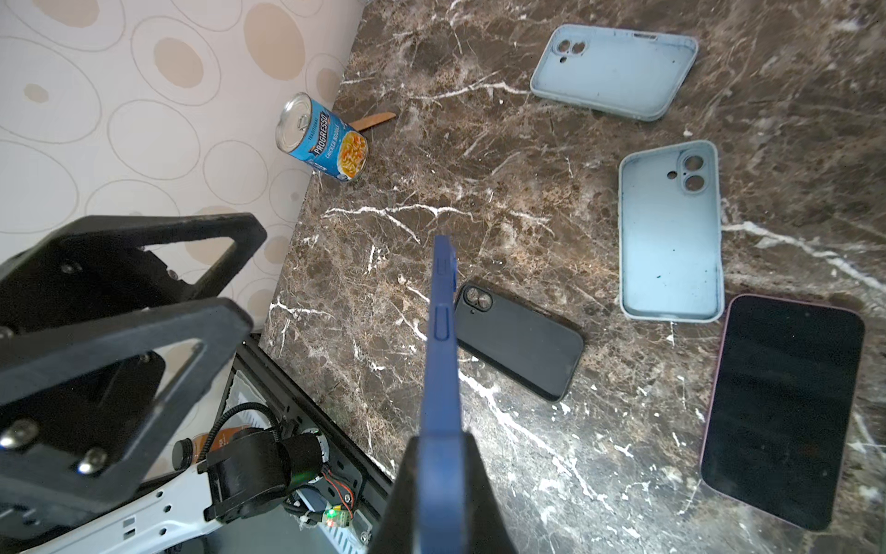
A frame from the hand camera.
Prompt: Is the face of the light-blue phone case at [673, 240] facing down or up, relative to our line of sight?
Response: Up

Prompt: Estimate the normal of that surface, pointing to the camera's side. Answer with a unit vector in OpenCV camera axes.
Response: (-0.54, -0.14, -0.83)

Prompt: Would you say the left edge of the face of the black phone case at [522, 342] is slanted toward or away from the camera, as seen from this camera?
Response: Away

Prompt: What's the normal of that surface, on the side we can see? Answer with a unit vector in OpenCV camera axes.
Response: (-0.53, -0.14, -0.84)

